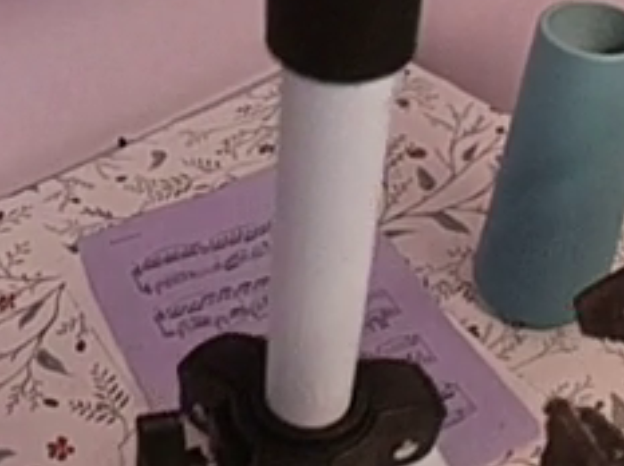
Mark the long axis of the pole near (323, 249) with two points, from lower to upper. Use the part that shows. (303, 427) and (339, 72)
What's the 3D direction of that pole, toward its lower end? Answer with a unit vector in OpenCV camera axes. [-0.06, 0.73, 0.69]
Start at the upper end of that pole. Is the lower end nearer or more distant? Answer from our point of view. More distant
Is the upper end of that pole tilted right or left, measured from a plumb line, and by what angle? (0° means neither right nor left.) Right by 1 degree
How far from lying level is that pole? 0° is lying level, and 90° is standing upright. 89 degrees
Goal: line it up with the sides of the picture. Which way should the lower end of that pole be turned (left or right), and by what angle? Turn it right by 6 degrees
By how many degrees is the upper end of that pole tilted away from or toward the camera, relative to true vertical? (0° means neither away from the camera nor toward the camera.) Toward the camera by 1 degree
